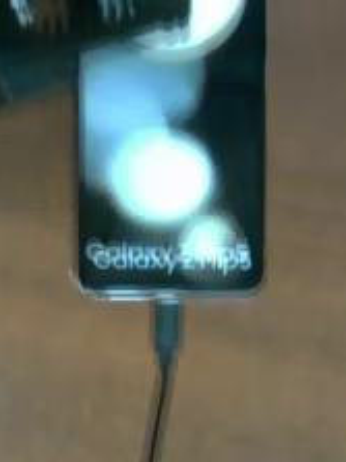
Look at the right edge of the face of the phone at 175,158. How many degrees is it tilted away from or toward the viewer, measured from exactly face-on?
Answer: 14° away from the viewer
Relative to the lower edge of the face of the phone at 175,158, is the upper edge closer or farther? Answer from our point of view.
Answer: farther
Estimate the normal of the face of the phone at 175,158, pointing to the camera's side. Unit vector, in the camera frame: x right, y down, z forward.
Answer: (0.24, -0.15, -0.96)
